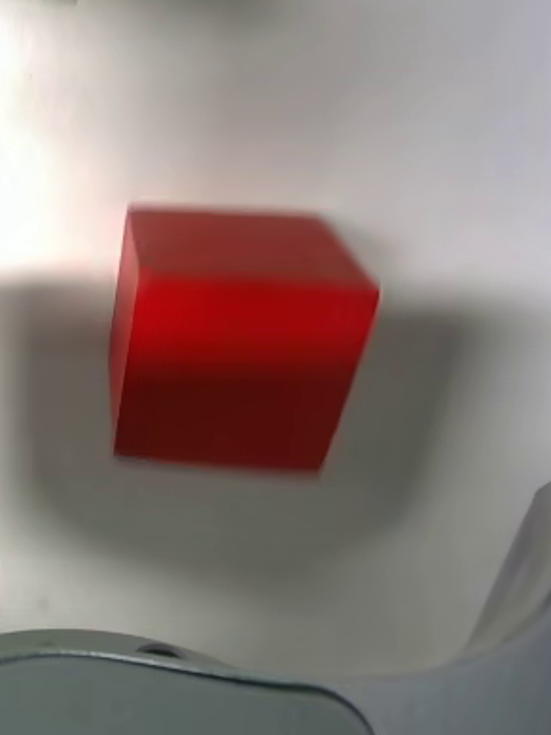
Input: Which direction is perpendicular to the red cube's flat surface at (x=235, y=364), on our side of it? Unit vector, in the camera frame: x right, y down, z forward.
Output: [0.20, 0.49, -0.85]
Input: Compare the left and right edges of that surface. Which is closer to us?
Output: Left
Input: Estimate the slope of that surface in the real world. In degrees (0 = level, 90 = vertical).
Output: 1 degree
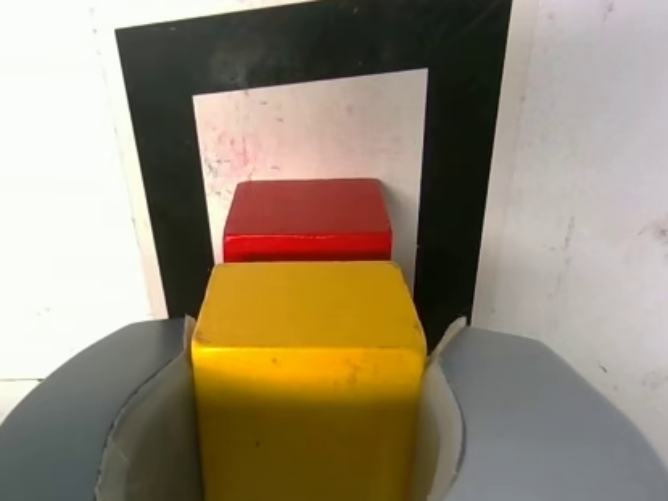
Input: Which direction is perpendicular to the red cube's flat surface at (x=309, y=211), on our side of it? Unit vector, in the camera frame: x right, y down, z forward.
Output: [0.02, -0.93, -0.38]
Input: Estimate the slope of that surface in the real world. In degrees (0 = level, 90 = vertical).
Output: 88 degrees
